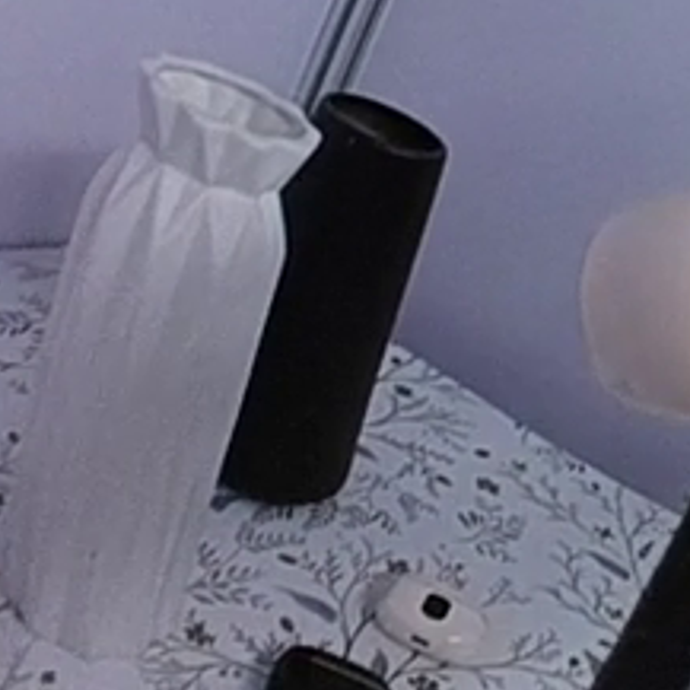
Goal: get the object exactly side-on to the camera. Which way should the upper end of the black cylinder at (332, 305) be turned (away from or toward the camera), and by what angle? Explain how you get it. Ends: upper (385, 104); lower (290, 509)
Axis, lower to upper (right, down, forward): x=0.23, y=-0.88, z=-0.42
Result: Turn it away from the camera by 24°
